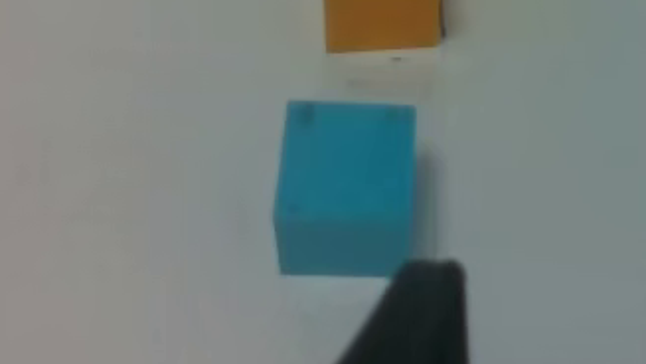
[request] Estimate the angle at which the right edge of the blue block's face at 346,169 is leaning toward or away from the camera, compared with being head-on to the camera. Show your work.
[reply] Normal (right, down, forward): (-0.04, -0.48, -0.87)
Result: Toward the camera by 2°.
